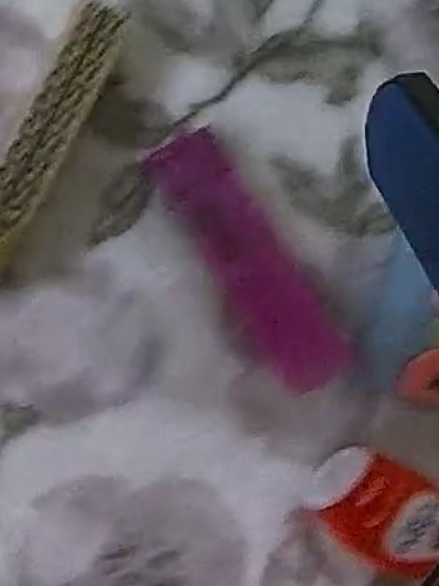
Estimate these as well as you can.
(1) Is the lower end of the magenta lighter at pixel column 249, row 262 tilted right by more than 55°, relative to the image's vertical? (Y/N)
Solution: N
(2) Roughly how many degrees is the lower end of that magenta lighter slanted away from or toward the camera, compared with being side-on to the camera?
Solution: 7° away.
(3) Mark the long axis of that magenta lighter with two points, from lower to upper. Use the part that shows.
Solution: column 323, row 385 and column 174, row 137
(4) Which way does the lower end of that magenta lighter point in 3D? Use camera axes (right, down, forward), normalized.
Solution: [0.50, 0.86, 0.14]
